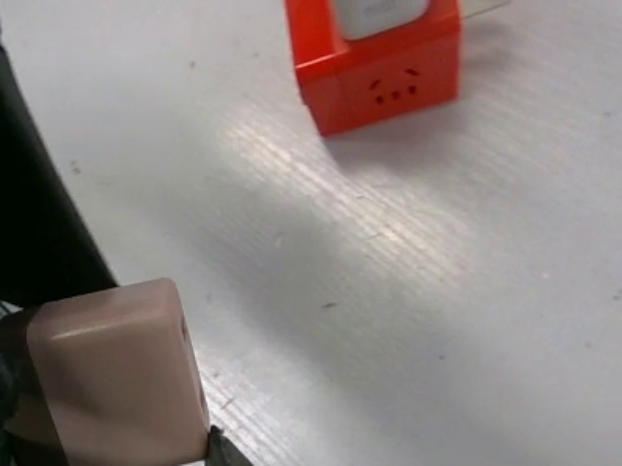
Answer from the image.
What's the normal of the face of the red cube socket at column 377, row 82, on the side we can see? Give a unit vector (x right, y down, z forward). [0.16, 0.94, -0.31]
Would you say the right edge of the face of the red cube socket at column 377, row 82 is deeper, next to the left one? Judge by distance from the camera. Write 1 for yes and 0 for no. 1
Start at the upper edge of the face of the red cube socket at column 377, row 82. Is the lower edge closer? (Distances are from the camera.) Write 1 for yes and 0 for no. 0
